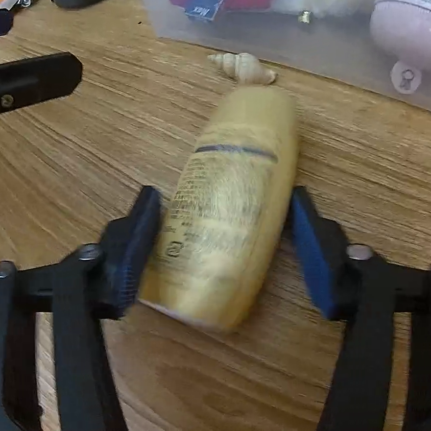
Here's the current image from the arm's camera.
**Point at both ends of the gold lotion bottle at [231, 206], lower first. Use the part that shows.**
[186, 322] and [273, 86]

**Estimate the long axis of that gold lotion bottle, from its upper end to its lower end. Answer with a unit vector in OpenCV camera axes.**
x=-0.34, y=0.90, z=-0.28

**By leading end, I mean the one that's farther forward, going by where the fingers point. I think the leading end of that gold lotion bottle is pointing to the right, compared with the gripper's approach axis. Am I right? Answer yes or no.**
yes

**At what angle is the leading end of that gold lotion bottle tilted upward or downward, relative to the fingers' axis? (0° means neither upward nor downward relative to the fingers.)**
39° upward

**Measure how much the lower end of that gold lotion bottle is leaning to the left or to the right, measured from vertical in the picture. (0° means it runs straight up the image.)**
20° to the left

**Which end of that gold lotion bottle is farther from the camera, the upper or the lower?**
the upper end

